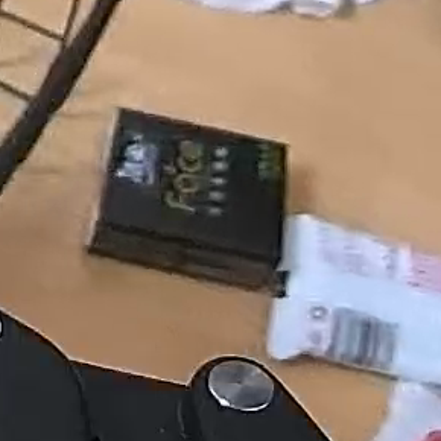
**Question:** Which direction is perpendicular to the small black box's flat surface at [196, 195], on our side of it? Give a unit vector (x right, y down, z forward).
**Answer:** (0.31, -0.54, -0.78)

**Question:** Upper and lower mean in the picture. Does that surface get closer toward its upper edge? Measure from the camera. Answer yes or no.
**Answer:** No

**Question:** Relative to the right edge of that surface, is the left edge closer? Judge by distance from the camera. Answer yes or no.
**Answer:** Yes

